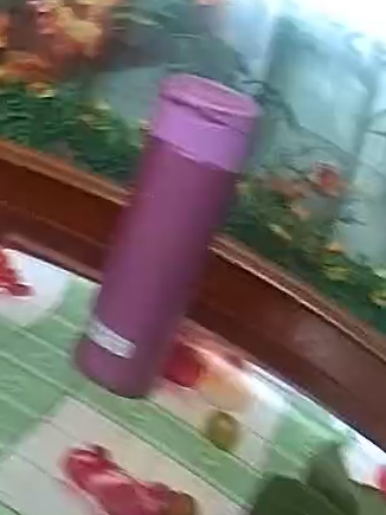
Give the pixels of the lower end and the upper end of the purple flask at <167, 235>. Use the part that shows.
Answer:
<109, 388> and <213, 81>
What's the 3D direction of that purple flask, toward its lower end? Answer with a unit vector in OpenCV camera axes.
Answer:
(-0.39, 0.90, 0.21)
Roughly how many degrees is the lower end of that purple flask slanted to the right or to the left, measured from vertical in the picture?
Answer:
19 deg to the left
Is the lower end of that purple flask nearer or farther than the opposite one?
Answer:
Farther
